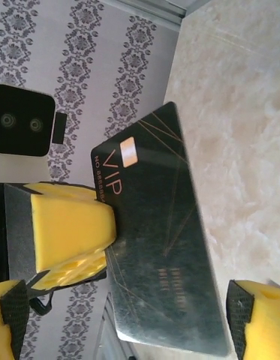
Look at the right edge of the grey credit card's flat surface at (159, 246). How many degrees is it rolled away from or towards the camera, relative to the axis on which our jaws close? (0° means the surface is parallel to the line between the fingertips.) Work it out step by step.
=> Normal (right, down, forward): [-0.66, 0.01, -0.75]
Line between the fingertips: [1.00, 0.00, 0.05]
Result: towards by 44 deg
